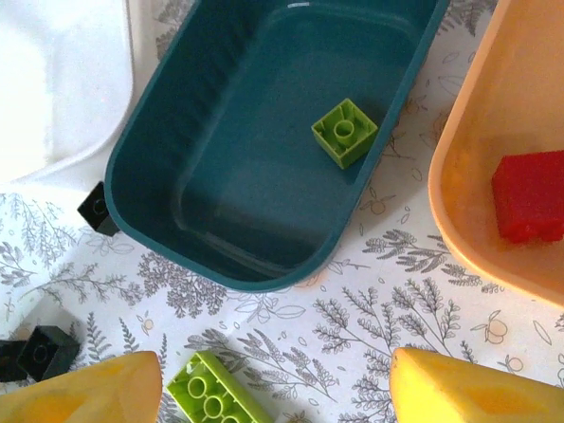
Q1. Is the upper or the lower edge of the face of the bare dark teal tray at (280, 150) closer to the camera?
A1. Lower.

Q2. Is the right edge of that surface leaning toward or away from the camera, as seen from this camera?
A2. Toward.

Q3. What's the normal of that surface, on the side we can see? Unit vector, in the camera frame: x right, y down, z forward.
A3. x=-0.27, y=-0.29, z=-0.92

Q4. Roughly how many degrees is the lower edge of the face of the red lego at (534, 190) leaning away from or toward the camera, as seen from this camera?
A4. 20 degrees toward.

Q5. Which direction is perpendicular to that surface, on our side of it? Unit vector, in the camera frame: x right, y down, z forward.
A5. x=-0.31, y=-0.28, z=-0.91

